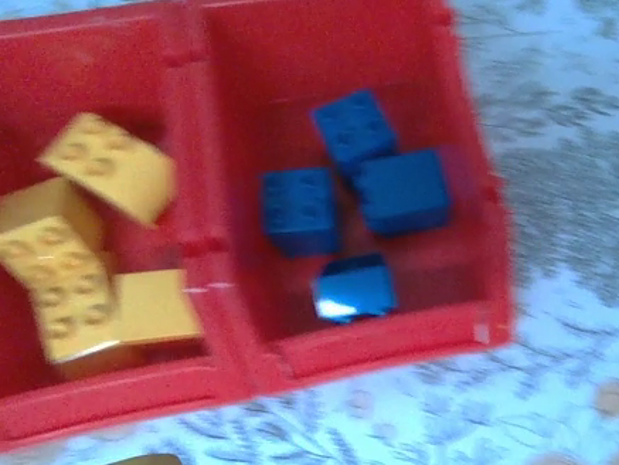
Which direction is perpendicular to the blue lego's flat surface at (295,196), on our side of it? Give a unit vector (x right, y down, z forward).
[-0.30, -0.31, -0.90]
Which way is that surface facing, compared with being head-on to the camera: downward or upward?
Up
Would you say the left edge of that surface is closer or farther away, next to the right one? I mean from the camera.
Farther away
